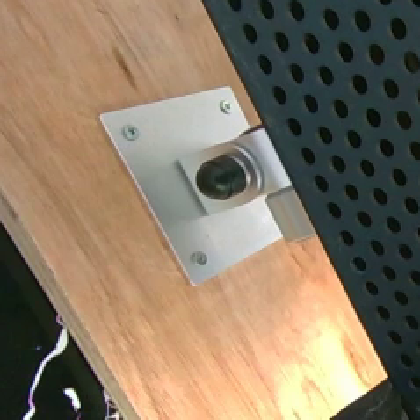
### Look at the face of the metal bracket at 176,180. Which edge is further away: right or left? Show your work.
Normal (right, down, forward): (0.65, -0.27, -0.71)
Result: the right edge

